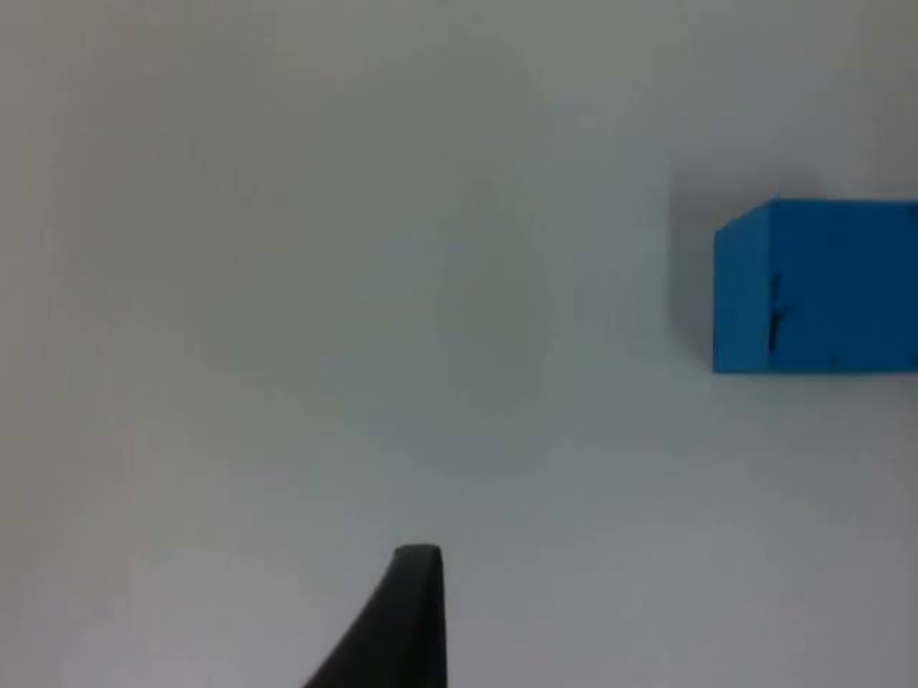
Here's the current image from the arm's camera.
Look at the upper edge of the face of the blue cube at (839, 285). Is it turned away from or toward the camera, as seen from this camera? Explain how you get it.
Normal (right, down, forward): x=0.00, y=-0.09, z=-1.00
Result: away
